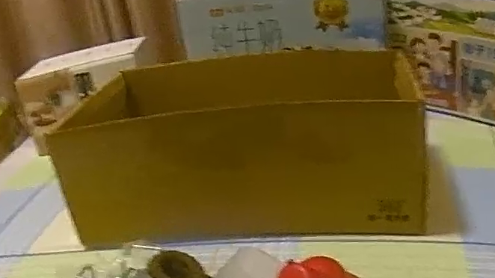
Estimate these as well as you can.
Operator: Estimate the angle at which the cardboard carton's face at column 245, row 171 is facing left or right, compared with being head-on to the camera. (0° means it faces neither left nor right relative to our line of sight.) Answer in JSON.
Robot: {"direction": "left", "degrees": 8}
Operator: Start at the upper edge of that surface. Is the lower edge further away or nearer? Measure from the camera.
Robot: Further away
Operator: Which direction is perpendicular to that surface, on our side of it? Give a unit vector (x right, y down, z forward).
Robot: [-0.13, 0.38, -0.92]
